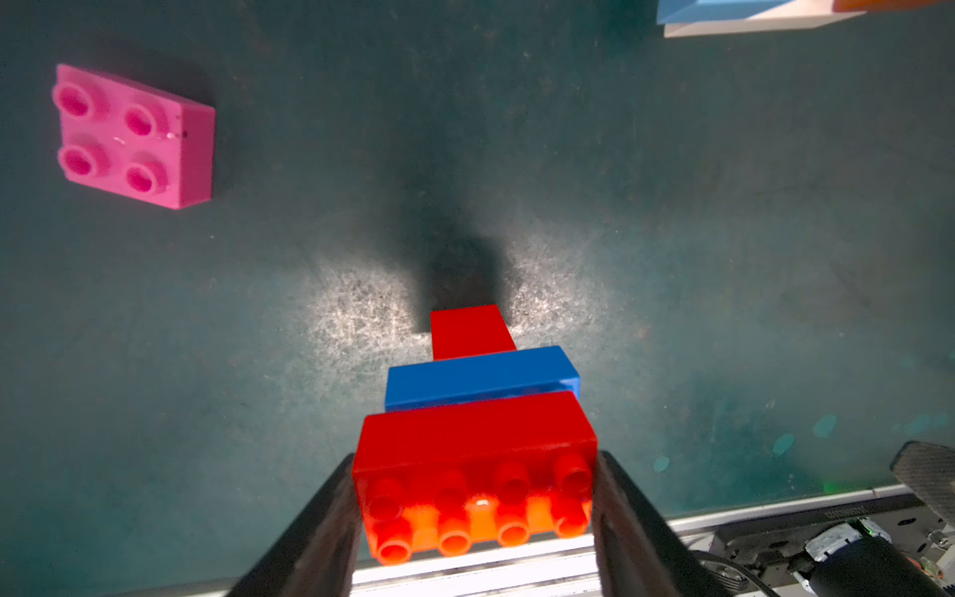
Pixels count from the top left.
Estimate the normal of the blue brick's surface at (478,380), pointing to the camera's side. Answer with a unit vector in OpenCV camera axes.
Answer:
x=-0.01, y=-0.86, z=-0.51
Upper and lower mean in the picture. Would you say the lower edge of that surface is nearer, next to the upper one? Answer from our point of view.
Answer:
Yep
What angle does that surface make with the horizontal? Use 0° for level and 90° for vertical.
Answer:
83 degrees
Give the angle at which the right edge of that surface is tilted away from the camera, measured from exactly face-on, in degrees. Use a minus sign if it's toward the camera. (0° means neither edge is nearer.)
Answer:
-1
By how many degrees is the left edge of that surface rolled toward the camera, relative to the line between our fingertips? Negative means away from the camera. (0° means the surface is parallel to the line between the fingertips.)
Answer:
-1
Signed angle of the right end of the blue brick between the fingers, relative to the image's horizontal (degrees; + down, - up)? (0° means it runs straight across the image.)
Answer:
-8
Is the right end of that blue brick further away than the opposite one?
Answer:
Yep
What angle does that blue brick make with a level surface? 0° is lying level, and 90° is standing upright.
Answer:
3 degrees
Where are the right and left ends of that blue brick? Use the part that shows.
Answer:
(577,364) and (384,392)
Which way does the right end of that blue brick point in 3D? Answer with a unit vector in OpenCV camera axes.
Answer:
x=0.98, y=-0.10, z=0.15
